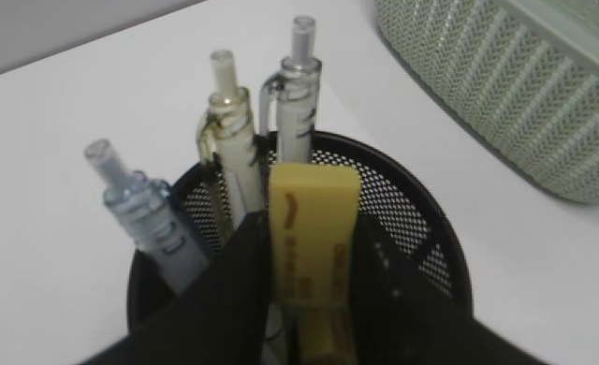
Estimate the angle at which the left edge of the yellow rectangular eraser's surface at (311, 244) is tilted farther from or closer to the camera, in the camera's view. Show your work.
Normal (right, down, forward): x=0.00, y=0.49, z=-0.87
Result: 1 deg closer to the camera.
